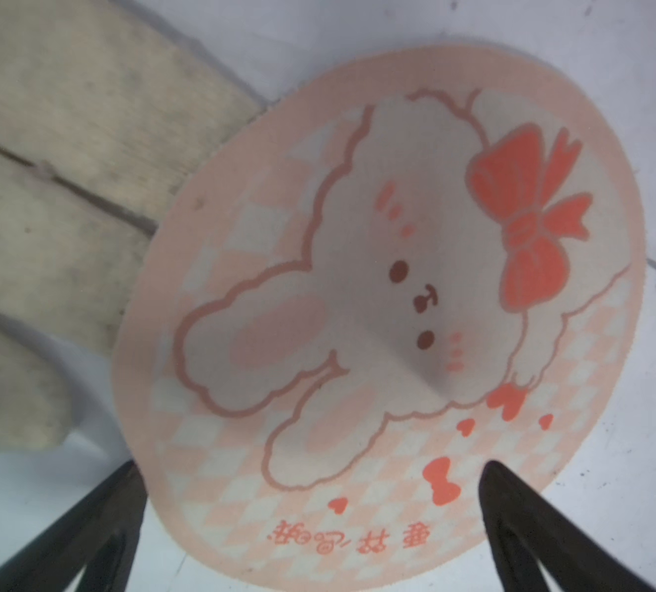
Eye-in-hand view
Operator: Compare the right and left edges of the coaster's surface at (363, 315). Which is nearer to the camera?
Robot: left
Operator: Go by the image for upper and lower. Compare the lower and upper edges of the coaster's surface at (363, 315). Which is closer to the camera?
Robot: upper
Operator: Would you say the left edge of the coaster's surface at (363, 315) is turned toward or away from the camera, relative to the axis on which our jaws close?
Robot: toward
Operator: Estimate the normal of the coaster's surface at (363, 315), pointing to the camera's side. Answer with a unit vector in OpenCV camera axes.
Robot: x=0.29, y=0.35, z=-0.89
